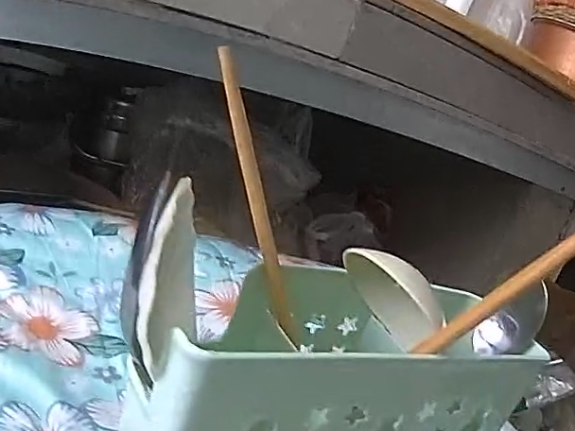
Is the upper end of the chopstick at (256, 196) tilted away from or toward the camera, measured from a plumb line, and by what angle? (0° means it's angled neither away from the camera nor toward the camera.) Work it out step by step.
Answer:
Ends: upper (223, 45); lower (290, 347)
Axis, lower to upper (right, down, forward): [-0.21, -0.96, -0.17]
Up: [0.38, -0.88, -0.28]
Result: 6° away from the camera.
